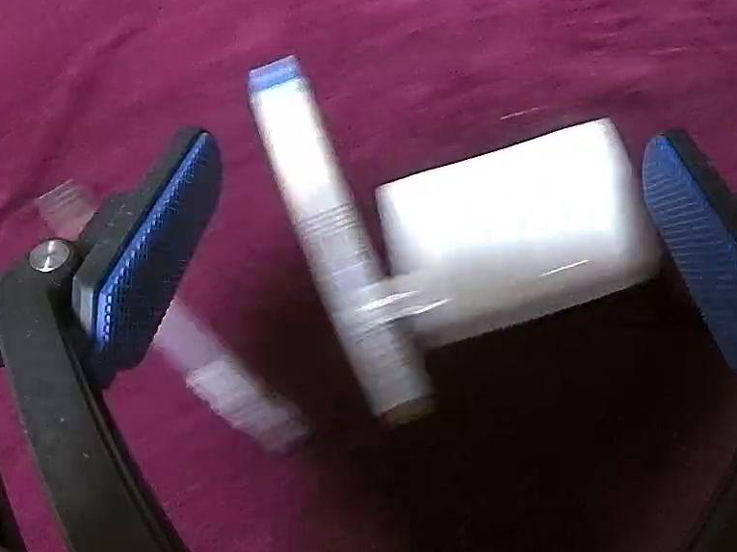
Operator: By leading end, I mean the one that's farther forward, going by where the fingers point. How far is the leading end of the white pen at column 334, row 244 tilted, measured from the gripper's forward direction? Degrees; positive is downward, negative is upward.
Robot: -21
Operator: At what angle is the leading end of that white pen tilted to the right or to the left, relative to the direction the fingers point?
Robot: left by 26 degrees
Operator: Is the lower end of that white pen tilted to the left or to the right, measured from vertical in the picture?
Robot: right
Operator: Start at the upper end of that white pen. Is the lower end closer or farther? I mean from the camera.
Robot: closer
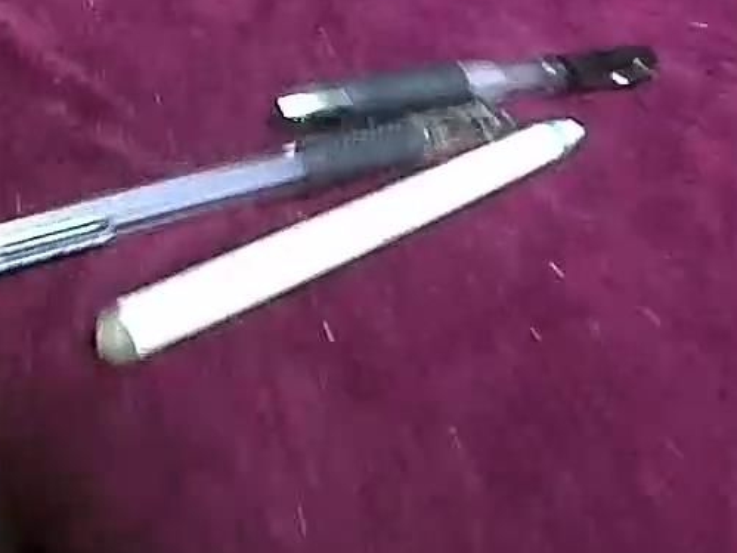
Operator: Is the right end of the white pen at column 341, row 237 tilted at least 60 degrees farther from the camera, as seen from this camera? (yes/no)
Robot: no
